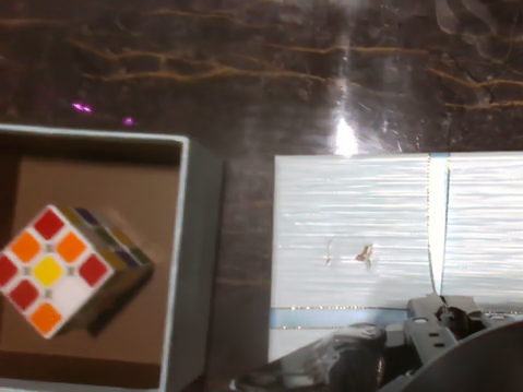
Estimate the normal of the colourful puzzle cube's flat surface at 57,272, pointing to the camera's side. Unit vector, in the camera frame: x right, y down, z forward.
[-0.19, -0.08, -0.98]
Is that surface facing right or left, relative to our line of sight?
left
